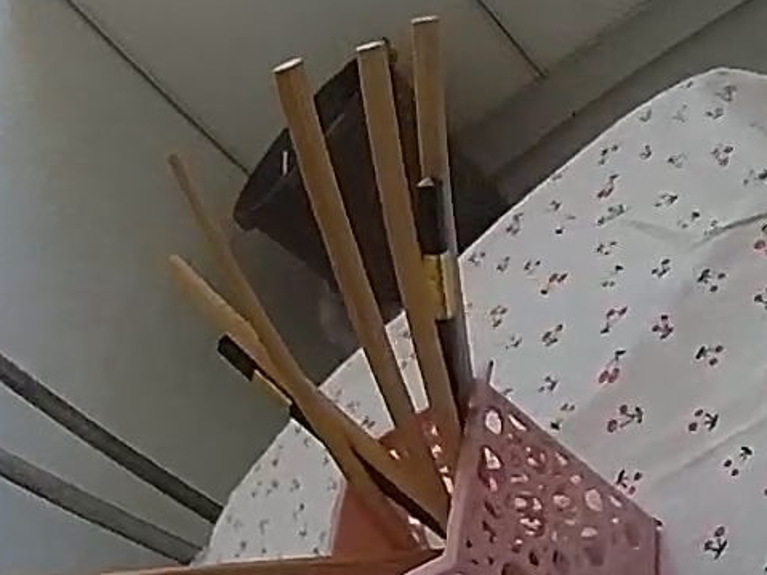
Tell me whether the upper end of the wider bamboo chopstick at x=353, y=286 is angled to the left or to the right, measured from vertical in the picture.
Left.
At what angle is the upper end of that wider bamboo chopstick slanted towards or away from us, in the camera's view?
Towards by 23 degrees.
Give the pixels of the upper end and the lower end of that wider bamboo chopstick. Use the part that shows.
x=289, y=60 and x=438, y=506
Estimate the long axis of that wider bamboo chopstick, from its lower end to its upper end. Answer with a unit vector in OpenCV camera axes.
(-0.33, -0.87, -0.38)
